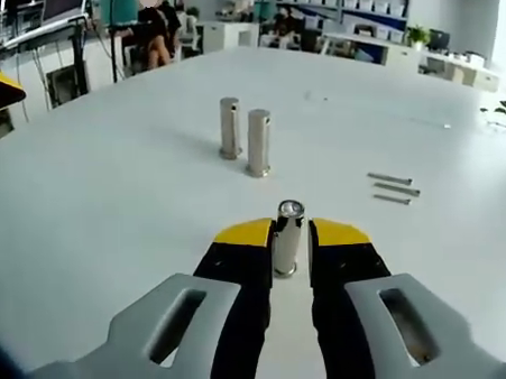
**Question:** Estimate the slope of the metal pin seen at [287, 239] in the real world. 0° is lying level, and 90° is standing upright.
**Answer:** 83 degrees

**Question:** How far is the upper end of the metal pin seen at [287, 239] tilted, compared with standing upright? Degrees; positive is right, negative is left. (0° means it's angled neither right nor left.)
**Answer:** -2

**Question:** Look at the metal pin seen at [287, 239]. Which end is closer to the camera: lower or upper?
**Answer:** upper

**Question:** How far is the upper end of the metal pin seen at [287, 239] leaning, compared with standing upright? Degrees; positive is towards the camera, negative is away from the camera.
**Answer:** -6

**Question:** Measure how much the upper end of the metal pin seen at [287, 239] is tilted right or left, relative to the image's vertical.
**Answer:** right by 7 degrees

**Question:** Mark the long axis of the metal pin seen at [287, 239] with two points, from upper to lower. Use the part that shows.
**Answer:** [291, 200] and [282, 277]

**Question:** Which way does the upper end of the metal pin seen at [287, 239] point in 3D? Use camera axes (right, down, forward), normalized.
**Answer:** [0.01, -0.82, -0.58]

